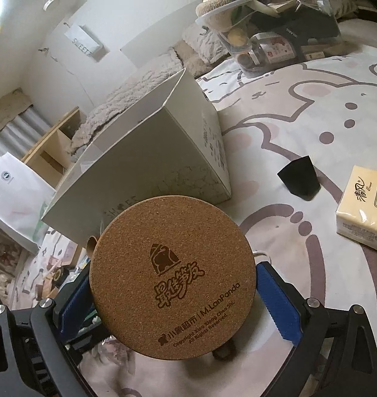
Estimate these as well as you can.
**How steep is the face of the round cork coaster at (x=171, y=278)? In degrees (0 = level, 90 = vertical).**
52 degrees

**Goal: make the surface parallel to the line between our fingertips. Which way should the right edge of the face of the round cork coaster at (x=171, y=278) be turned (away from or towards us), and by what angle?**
Turn it towards us by 9 degrees

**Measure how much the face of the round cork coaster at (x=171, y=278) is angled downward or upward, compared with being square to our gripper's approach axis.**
Upward by 32 degrees

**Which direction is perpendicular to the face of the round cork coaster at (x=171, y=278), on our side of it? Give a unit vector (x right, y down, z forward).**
x=0.21, y=-0.35, z=-0.91

